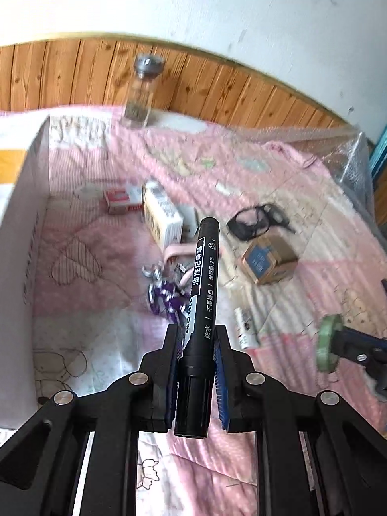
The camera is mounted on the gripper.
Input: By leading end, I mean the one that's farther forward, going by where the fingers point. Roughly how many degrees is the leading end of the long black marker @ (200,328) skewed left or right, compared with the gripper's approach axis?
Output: 6 degrees right.
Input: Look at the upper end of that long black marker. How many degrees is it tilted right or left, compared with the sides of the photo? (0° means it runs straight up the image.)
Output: 5 degrees right.
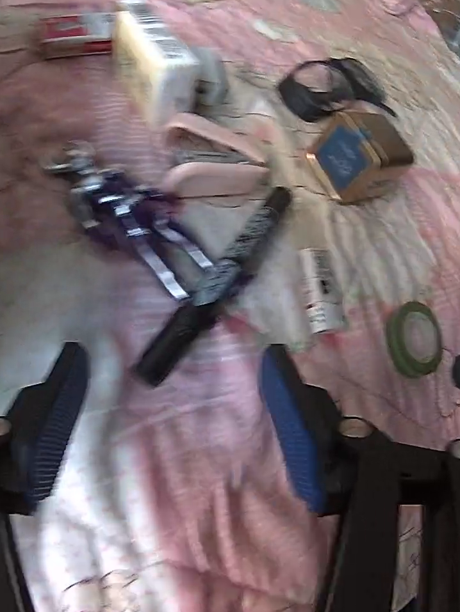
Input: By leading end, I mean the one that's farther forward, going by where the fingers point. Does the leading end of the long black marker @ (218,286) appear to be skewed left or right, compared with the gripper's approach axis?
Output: Right.
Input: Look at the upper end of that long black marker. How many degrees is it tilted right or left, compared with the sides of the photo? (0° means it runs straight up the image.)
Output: 38 degrees right.
